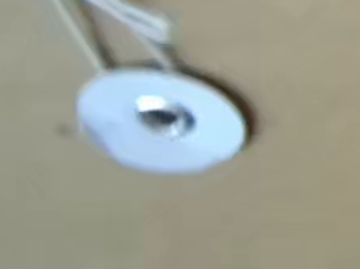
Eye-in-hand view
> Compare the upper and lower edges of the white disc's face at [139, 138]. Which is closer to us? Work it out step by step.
Normal (right, down, forward): x=-0.50, y=0.73, z=-0.46
Result: Upper
